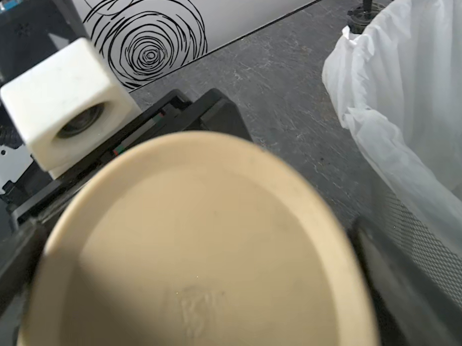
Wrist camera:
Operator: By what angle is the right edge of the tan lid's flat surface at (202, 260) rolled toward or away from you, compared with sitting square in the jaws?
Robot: 3° toward me
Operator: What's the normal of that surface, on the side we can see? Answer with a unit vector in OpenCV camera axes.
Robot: x=0.03, y=-0.14, z=-0.99
